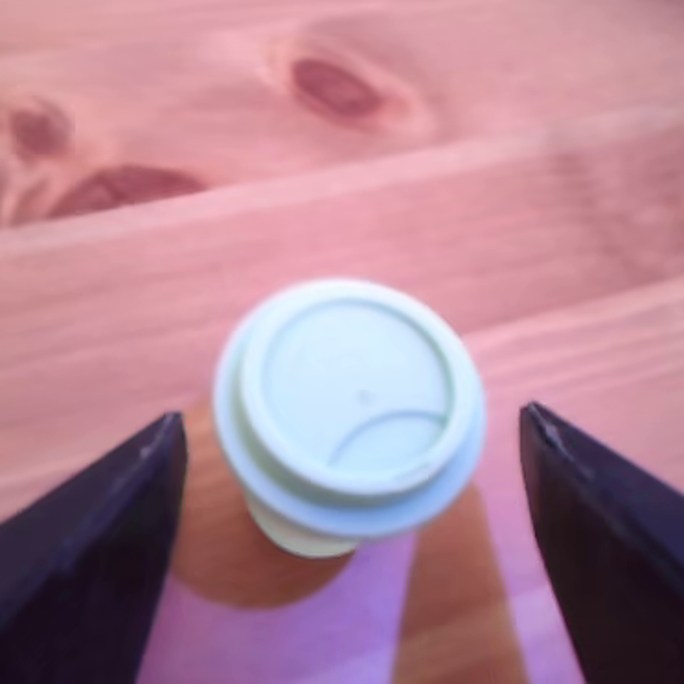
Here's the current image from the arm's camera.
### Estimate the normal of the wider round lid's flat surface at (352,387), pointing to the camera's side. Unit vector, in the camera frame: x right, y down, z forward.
[0.14, -0.44, -0.89]

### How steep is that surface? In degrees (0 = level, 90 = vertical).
2 deg

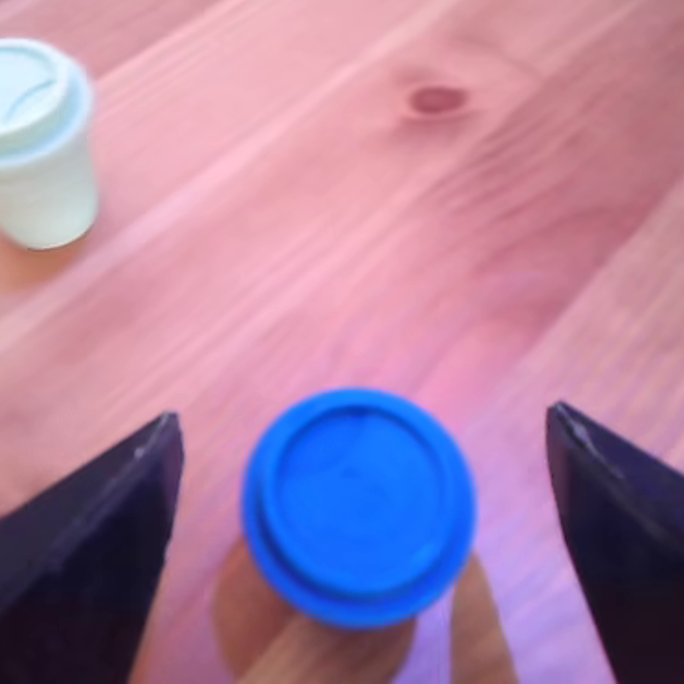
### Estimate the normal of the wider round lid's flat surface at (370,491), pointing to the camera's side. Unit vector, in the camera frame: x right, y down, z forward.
[0.02, -0.51, -0.86]

